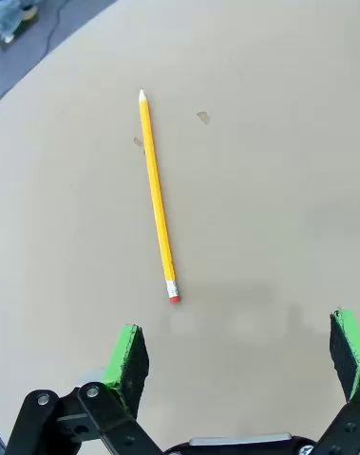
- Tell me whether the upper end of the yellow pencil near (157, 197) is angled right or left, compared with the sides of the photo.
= left
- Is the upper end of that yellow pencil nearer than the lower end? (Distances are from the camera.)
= no
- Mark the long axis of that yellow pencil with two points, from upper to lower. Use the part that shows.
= (142, 90) and (175, 304)
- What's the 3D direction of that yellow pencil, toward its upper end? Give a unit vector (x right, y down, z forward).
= (-0.17, -0.97, 0.18)
